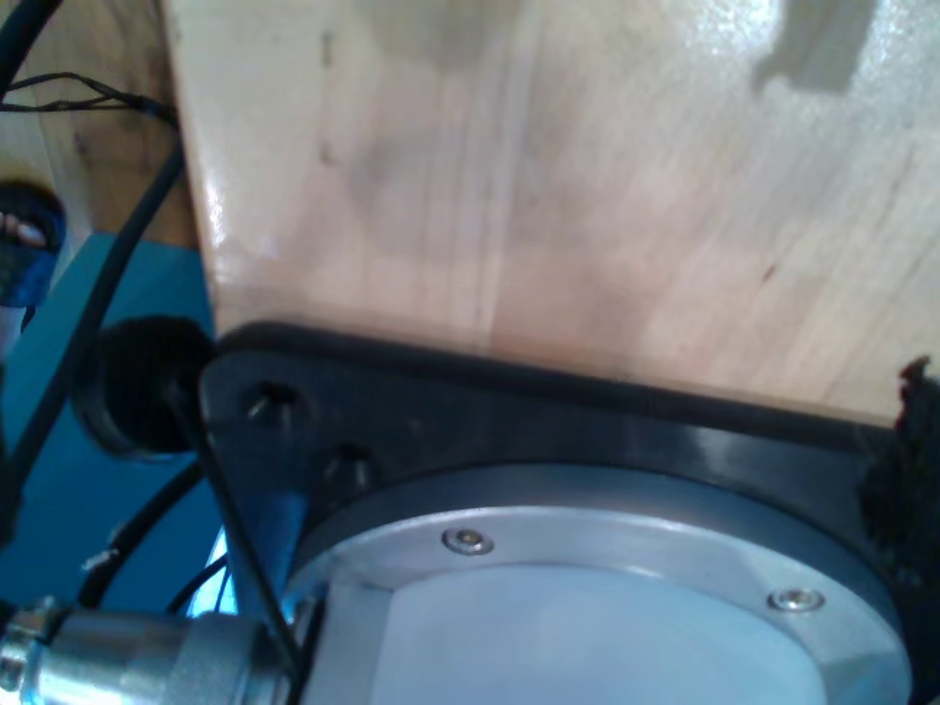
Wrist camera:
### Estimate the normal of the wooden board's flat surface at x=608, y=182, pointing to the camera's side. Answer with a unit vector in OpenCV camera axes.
[-0.12, 0.73, -0.68]

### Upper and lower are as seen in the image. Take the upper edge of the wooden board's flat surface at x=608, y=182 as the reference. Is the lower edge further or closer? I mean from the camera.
Further

